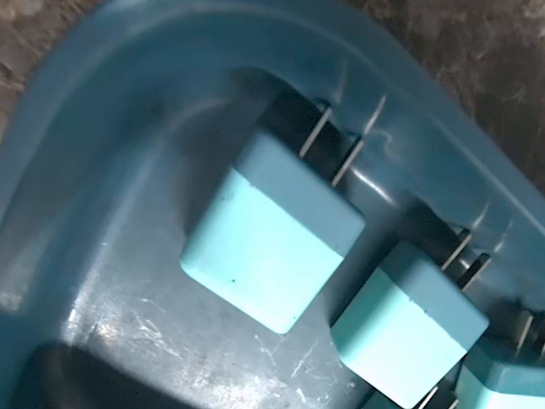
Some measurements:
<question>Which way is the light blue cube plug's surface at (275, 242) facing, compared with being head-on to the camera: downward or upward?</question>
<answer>Down.</answer>
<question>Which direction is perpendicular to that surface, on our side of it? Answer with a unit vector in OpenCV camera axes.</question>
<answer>[0.06, 0.17, -0.98]</answer>
